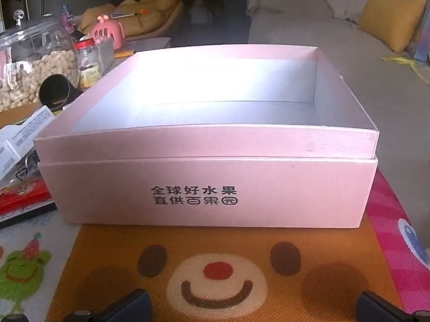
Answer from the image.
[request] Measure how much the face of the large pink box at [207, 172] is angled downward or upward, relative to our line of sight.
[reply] 32° downward.
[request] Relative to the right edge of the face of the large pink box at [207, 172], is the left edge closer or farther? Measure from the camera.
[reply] Farther.
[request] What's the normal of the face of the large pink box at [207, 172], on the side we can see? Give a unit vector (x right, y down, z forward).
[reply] [-0.11, 0.49, -0.86]
